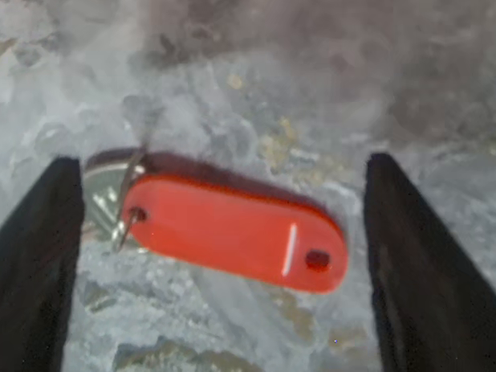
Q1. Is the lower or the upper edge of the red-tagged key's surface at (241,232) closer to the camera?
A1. upper

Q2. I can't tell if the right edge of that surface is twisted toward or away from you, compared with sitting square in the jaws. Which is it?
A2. toward

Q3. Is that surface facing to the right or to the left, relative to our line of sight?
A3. left

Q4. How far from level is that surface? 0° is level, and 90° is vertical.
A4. 5°

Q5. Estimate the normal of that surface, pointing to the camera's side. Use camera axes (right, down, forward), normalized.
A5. [-0.16, 0.68, -0.72]

